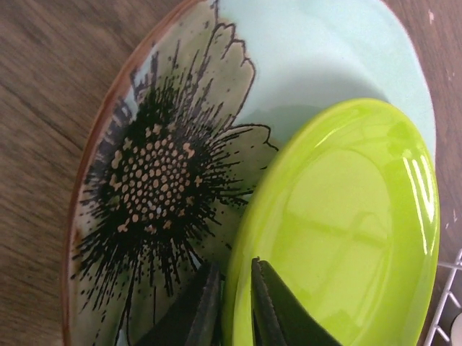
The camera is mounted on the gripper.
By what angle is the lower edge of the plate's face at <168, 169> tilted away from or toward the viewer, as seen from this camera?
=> Away by 4°
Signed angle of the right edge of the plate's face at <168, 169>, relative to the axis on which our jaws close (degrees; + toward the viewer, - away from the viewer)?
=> -31
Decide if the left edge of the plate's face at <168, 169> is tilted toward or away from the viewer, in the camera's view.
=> Toward
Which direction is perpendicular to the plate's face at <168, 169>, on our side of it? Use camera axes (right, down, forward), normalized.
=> (0.50, 0.07, -0.86)
